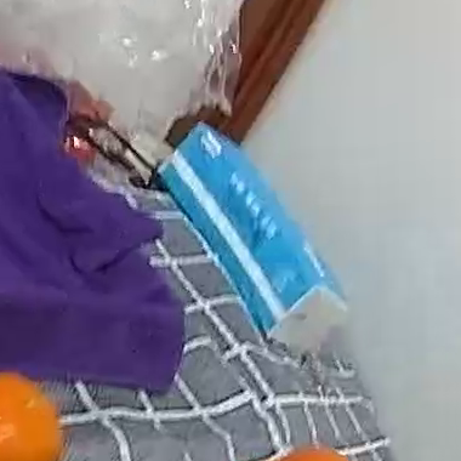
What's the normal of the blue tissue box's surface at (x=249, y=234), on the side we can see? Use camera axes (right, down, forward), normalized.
x=-0.45, y=-0.22, z=-0.86

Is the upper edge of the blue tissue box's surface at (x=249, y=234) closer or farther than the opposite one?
farther

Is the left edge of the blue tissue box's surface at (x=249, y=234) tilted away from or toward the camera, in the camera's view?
away from the camera

